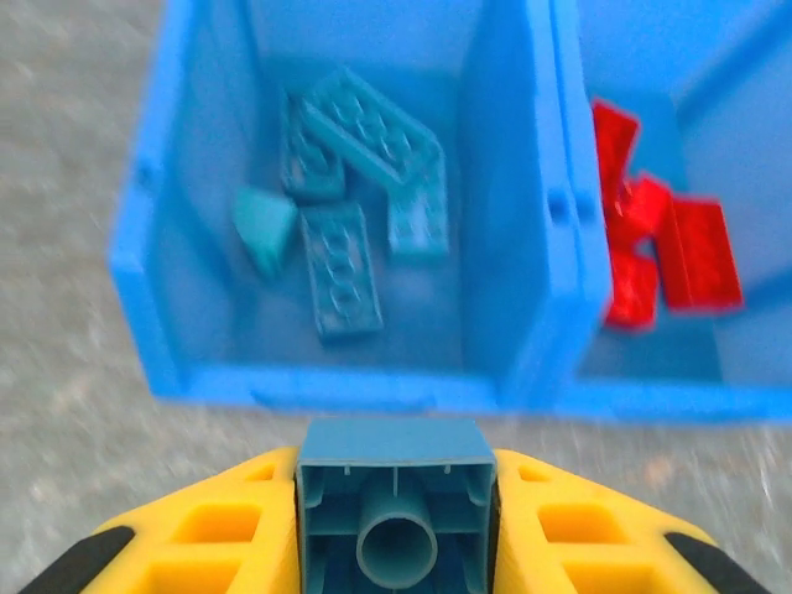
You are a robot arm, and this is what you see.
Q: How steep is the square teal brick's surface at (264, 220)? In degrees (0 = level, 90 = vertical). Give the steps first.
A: Normal (right, down, forward): x=0.10, y=-0.27, z=-0.96
Up: x=0.11, y=-0.29, z=-0.95
Result: 1 degree
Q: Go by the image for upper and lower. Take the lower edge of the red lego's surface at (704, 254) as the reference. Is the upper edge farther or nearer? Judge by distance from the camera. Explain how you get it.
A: Normal (right, down, forward): x=-0.01, y=-0.27, z=-0.96
Result: Farther
